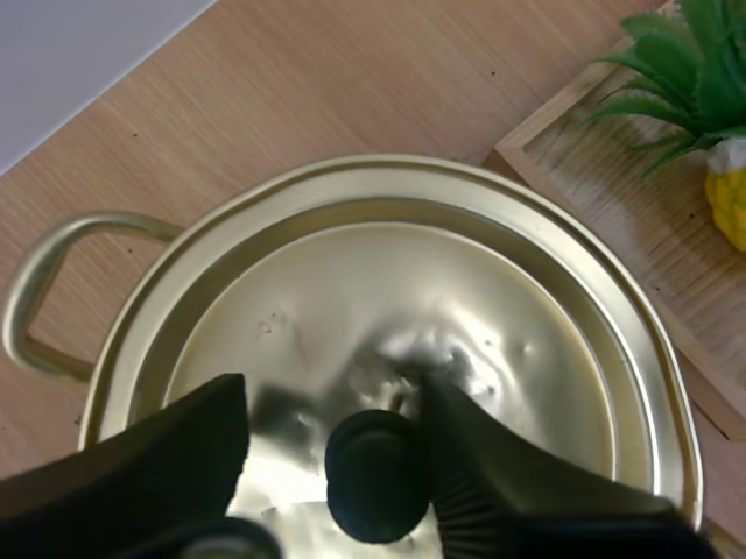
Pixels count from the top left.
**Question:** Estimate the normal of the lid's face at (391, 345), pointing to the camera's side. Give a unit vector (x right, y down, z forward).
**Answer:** x=-0.05, y=-0.19, z=-0.98

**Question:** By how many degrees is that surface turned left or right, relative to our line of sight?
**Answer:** left by 1 degree

